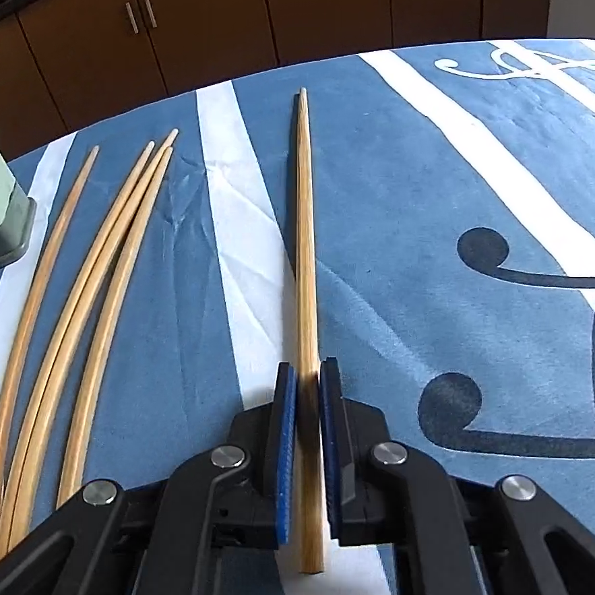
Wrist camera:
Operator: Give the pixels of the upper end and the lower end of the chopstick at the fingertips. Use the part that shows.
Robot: (x=302, y=88) and (x=312, y=573)
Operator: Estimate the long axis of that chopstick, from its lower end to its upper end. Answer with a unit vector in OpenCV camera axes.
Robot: [0.00, -0.80, 0.60]
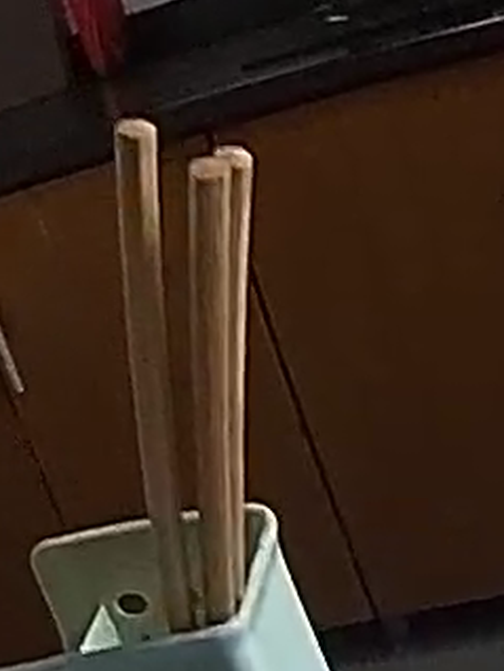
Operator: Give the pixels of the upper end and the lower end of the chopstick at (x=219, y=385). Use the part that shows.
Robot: (x=223, y=146) and (x=228, y=625)
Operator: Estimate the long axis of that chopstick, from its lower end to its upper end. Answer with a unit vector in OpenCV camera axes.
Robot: [0.01, -0.83, -0.56]
